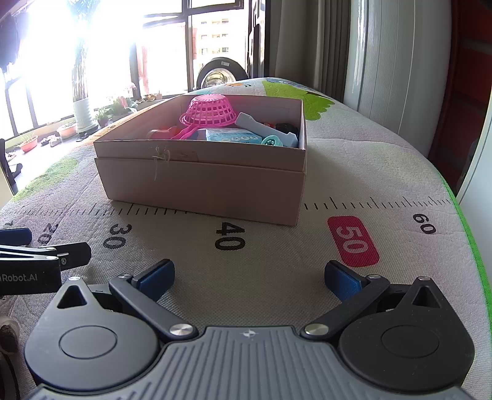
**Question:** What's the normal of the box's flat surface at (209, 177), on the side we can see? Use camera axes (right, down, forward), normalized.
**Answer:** [-0.20, 0.56, -0.81]

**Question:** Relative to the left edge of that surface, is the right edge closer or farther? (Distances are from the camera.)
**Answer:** closer

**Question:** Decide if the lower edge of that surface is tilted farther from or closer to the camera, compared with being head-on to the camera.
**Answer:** farther

